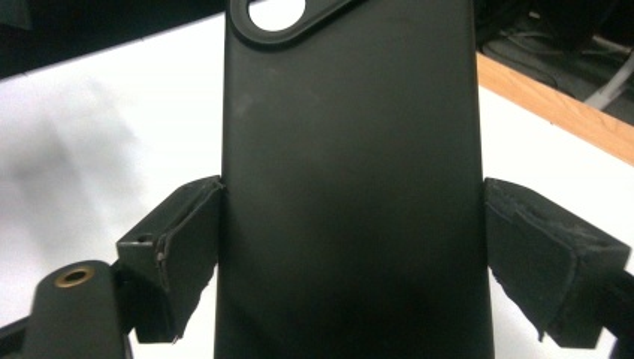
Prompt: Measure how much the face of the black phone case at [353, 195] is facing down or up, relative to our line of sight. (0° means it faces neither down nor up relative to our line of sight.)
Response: 2° up

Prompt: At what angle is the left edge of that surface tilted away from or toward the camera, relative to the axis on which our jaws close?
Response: 6° away

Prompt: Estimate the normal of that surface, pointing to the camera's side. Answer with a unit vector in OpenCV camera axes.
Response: x=-0.09, y=-0.08, z=-0.99

